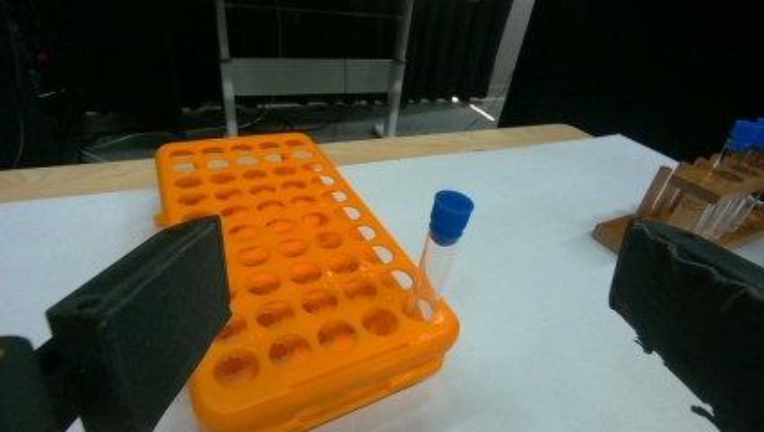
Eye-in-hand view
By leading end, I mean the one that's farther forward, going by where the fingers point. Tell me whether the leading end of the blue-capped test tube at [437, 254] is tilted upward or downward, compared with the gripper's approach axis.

Down.

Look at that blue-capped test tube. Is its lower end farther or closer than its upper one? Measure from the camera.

Farther.

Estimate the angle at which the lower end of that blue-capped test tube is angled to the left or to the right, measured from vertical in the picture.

Left by 17°.

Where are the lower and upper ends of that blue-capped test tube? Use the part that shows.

[418, 319] and [456, 191]

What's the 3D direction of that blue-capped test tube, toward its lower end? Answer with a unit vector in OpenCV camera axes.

x=-0.11, y=0.74, z=0.67

